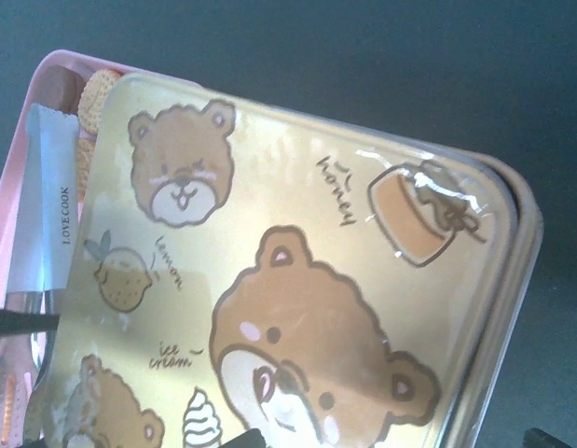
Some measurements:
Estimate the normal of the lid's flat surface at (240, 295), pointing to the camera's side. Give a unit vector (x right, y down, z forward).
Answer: x=-0.61, y=-0.06, z=-0.79
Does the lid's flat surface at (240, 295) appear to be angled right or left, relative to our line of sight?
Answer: Left
